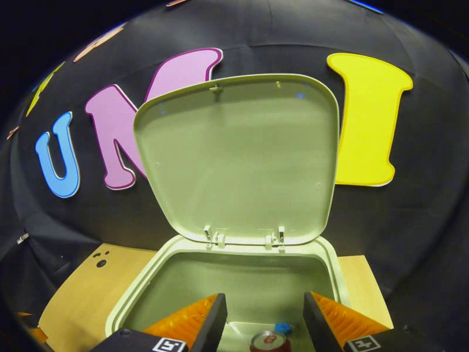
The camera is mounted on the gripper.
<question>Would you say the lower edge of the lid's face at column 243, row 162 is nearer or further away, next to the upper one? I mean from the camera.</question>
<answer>further away</answer>
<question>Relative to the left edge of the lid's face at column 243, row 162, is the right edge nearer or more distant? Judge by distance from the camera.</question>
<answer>nearer</answer>
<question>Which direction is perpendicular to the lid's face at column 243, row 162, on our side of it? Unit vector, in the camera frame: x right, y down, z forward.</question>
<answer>[-0.24, 0.40, -0.88]</answer>
